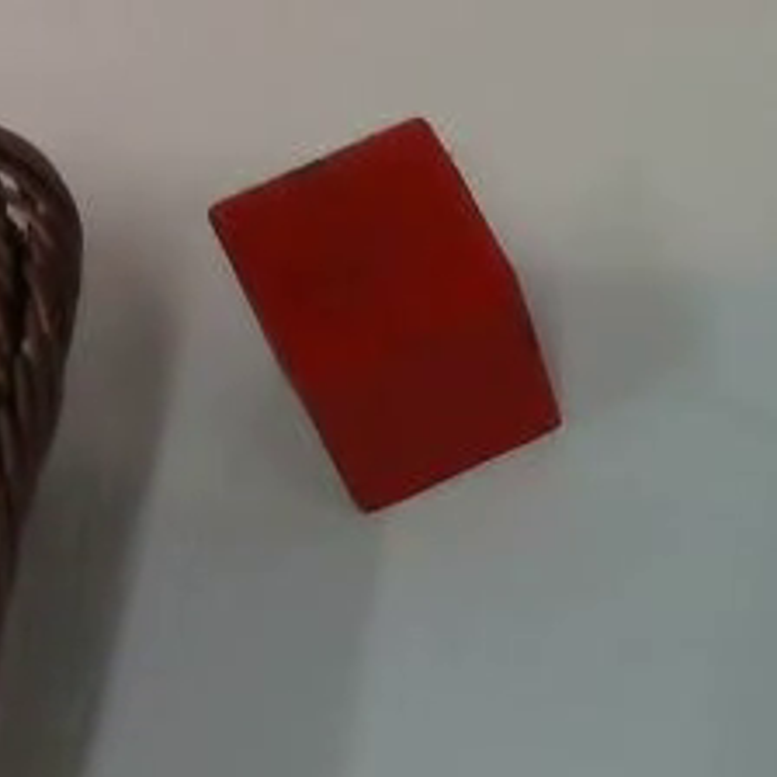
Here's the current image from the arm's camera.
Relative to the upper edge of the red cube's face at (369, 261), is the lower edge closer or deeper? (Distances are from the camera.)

closer

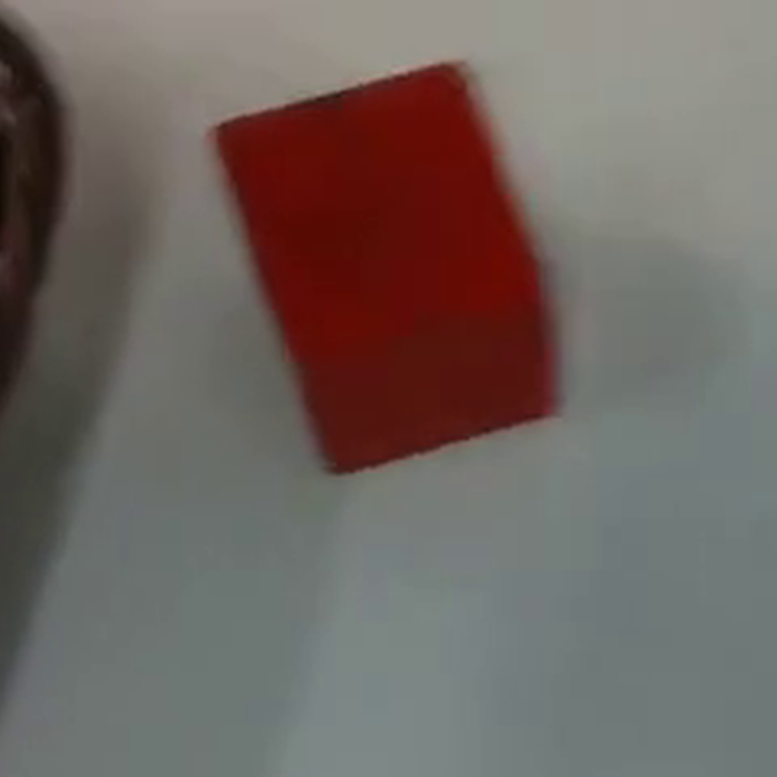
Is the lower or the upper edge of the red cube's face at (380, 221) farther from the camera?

the upper edge

